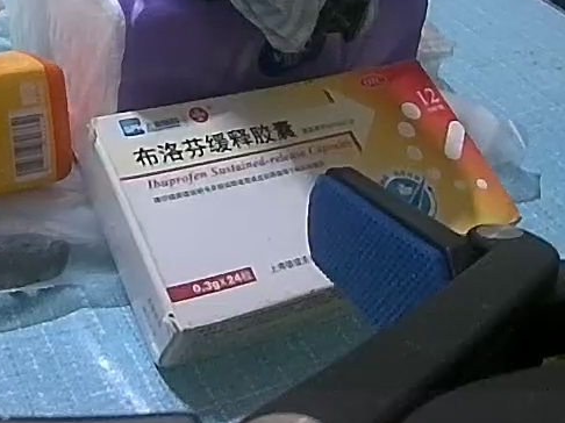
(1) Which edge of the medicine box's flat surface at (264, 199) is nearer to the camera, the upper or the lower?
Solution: The lower edge.
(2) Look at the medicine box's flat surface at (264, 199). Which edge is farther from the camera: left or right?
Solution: The right edge.
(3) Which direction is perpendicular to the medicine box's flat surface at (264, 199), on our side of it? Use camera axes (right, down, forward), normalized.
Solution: x=0.34, y=-0.55, z=-0.76
